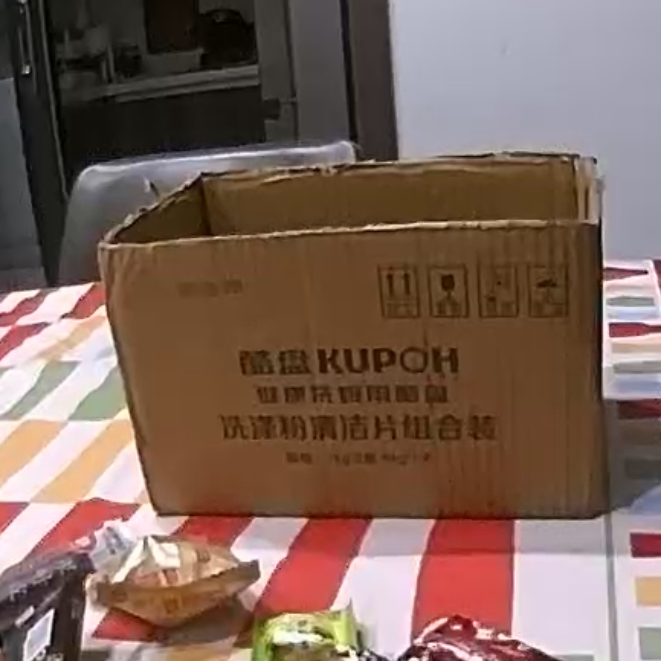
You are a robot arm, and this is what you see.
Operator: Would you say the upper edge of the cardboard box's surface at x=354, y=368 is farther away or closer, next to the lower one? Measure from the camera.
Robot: Closer.
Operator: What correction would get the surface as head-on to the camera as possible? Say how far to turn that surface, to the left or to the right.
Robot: Turn it 13 degrees right.
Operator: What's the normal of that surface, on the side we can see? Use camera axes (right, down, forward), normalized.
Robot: [-0.23, 0.40, -0.89]
